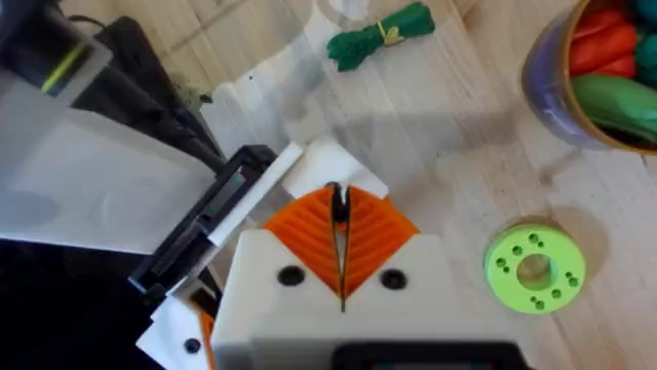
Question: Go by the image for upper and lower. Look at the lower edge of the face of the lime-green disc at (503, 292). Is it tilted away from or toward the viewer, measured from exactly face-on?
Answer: Away

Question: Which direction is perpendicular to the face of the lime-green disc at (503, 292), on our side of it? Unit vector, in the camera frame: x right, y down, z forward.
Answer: x=-0.15, y=0.16, z=-0.98

